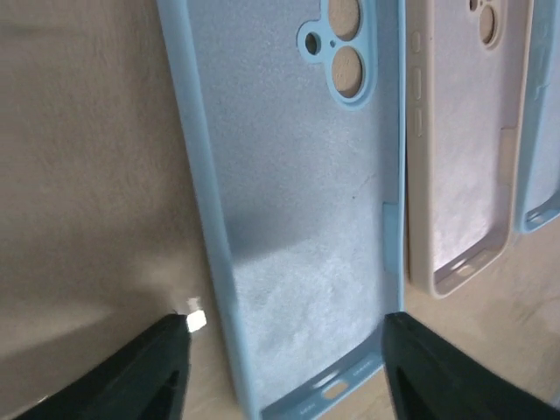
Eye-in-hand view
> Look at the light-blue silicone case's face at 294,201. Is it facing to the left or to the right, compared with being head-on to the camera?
right
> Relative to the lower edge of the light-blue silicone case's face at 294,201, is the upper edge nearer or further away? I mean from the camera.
nearer
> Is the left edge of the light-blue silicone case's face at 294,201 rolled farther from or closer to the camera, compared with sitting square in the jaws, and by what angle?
35° closer
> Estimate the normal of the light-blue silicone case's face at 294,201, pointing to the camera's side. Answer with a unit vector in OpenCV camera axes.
x=0.56, y=0.22, z=-0.80
